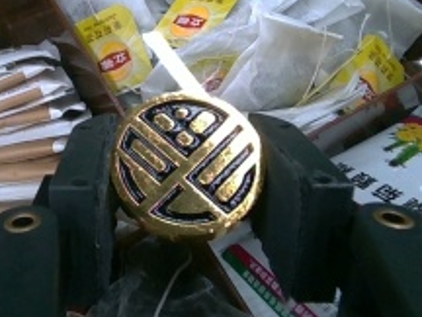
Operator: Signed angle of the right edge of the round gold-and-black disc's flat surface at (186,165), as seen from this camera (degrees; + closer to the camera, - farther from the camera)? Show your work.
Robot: Normal (right, down, forward): x=0.05, y=-0.43, z=-0.90
Result: 0
